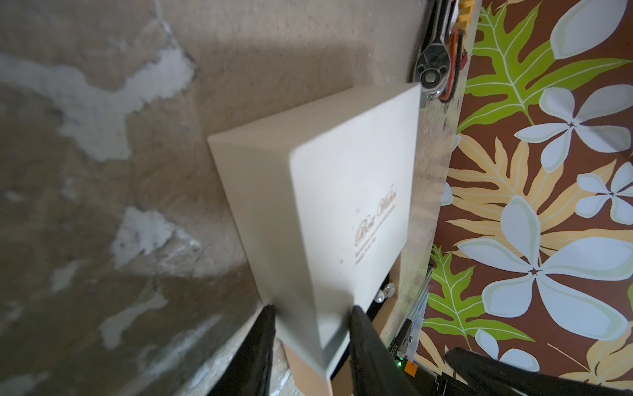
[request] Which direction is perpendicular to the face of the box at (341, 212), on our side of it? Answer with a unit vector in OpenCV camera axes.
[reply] x=0.78, y=0.22, z=-0.59
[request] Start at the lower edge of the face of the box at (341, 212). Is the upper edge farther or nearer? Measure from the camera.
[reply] Nearer
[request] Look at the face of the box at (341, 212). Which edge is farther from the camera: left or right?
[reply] The right edge
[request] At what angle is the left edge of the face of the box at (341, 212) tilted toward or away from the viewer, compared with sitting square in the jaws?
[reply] 50 degrees toward the viewer
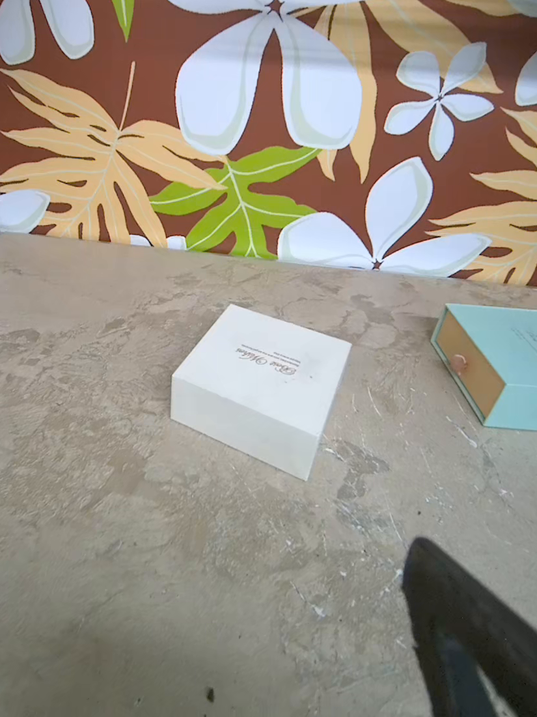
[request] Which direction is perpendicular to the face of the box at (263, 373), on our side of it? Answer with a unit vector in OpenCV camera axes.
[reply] x=0.14, y=-0.78, z=-0.61
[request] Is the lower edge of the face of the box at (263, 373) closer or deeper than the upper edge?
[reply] Closer
